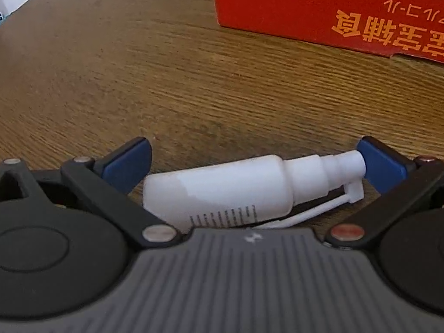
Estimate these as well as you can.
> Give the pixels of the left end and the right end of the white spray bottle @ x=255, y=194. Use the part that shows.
x=142, y=203 and x=367, y=174
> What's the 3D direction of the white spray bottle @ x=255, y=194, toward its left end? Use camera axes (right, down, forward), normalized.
[-0.99, 0.10, -0.10]
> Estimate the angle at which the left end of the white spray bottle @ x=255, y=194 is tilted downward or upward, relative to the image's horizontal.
down by 7°
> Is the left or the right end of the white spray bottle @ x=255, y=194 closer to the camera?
left
